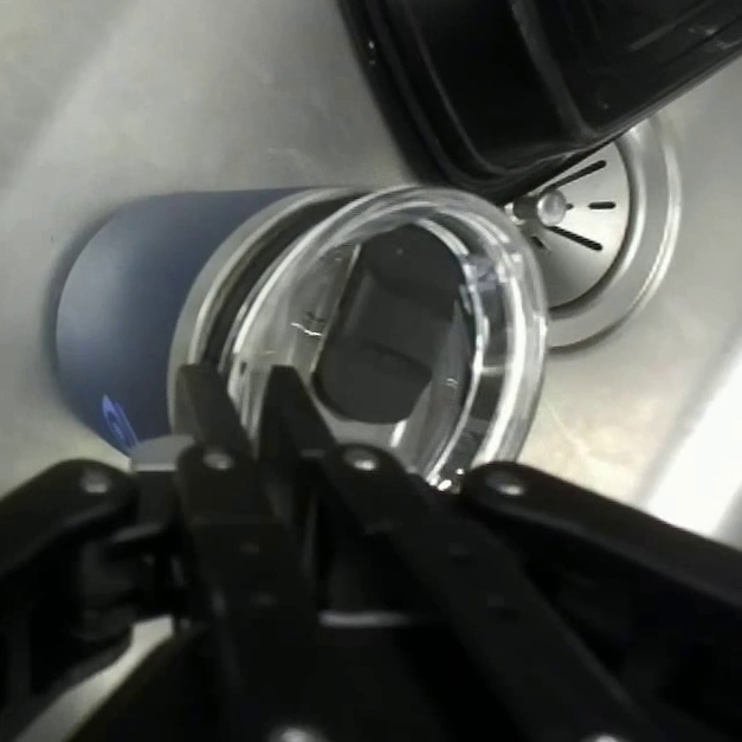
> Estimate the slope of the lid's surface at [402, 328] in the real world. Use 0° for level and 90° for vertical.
4°
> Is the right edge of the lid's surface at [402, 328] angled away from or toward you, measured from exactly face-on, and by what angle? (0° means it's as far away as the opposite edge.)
away from me by 36°
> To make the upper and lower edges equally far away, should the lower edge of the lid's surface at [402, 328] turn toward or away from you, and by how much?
turn it toward me by 12°
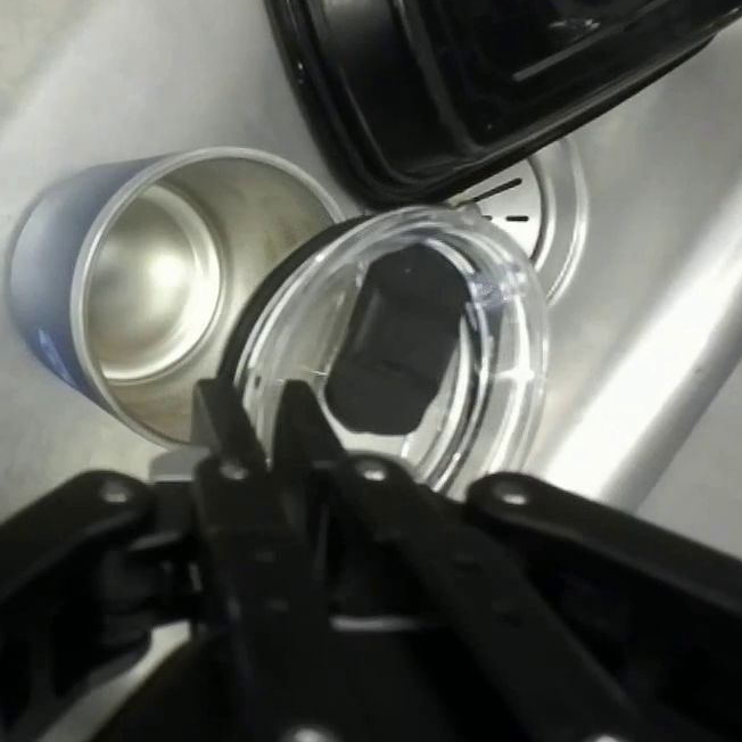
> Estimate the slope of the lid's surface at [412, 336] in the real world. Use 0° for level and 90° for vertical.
10°
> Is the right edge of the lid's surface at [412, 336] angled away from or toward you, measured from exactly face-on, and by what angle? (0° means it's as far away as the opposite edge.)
away from me by 27°
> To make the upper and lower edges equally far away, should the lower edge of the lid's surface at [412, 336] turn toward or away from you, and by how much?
turn it toward me by 13°
